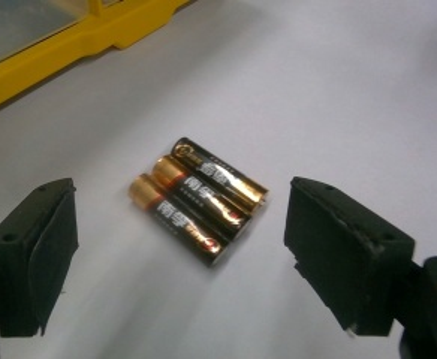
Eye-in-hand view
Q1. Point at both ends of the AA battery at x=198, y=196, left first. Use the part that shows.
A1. x=157, y=163 and x=241, y=231

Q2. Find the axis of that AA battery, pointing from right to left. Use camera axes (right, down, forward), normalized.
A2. (-0.77, -0.58, 0.26)

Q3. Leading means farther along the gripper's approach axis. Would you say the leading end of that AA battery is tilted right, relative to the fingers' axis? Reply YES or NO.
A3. NO

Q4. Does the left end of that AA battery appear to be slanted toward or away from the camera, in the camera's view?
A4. away

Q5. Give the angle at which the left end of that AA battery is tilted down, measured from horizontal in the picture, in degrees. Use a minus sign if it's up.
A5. -39

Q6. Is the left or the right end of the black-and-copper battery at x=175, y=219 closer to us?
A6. right

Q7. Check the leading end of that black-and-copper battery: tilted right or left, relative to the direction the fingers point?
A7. left

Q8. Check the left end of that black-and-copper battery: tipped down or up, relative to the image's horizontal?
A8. up

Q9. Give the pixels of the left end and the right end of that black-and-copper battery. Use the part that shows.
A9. x=132, y=184 and x=220, y=255

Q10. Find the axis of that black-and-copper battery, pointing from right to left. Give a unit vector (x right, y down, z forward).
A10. (-0.78, -0.54, 0.30)

